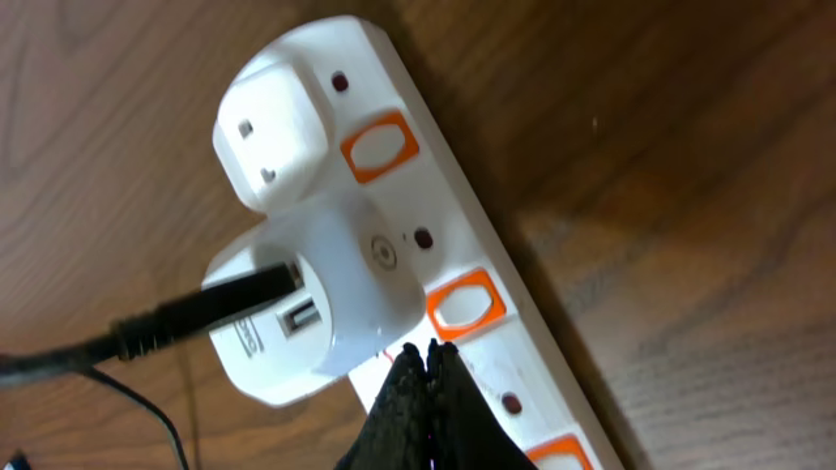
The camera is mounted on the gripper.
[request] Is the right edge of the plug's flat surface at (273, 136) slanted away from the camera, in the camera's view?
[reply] no
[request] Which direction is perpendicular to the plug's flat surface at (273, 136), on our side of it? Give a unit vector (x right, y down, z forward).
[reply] x=-0.47, y=0.21, z=-0.86
